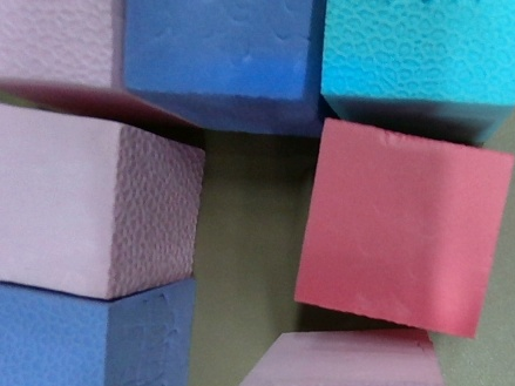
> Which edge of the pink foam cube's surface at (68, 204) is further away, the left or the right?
Left
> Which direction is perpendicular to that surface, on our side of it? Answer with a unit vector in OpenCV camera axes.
(-0.29, -0.05, -0.95)
